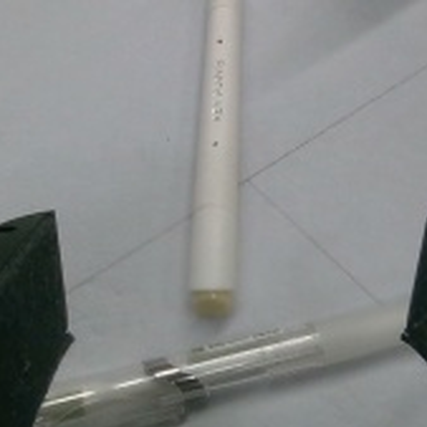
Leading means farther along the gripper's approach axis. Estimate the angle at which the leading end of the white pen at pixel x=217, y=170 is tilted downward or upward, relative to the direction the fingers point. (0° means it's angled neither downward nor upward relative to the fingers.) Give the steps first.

Ends: upper x=227, y=0; lower x=209, y=319
Axis, lower to upper (right, down, forward): (0.05, -0.76, 0.65)
Fingers: (-0.02, -0.14, 0.99)
Result: Upward by 41 degrees.

